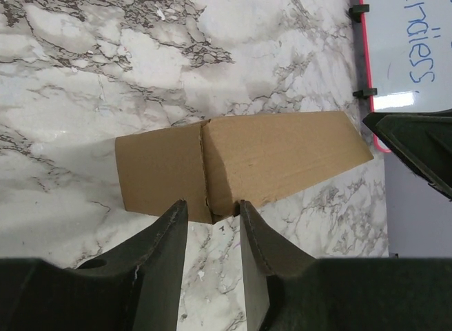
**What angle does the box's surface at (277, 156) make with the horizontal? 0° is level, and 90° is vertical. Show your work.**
Normal (right, down, forward): (0.65, -0.30, -0.70)
Up: (0.74, -0.03, -0.67)
Result: 17°.

